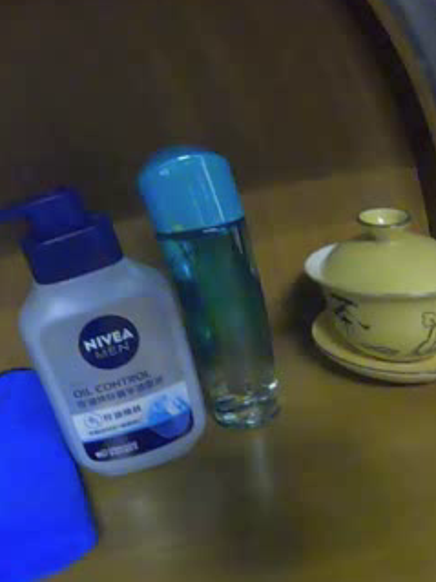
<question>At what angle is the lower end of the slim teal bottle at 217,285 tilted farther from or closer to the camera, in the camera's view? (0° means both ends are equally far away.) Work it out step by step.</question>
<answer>Ends: lower 251,427; upper 168,148
Axis, upper to lower (right, down, forward): x=0.20, y=0.90, z=0.38
Result: 24 degrees farther from the camera.</answer>
